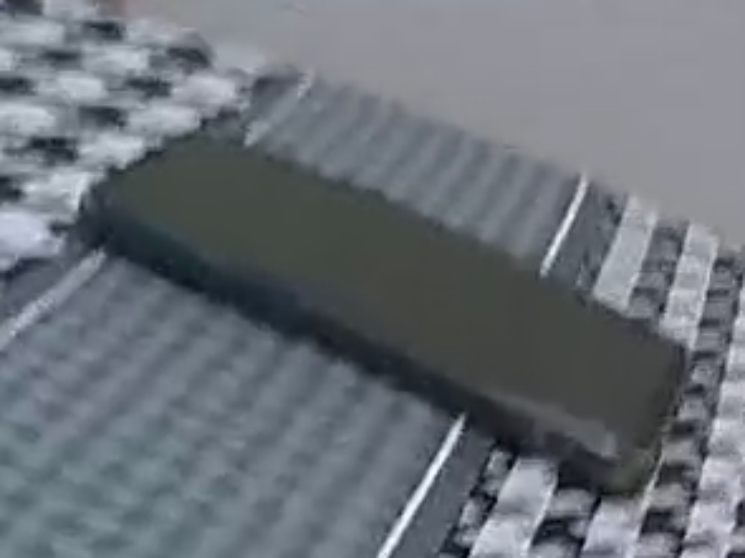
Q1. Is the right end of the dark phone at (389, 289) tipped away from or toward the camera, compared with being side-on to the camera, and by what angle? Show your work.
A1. Ends: right (669, 435); left (97, 160)
Axis, left to right (right, down, forward): (0.89, 0.38, -0.23)
Result: Toward by 13 degrees

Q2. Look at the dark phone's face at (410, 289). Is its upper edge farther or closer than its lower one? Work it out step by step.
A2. Normal (right, down, forward): (0.25, -0.86, -0.45)
Result: Farther

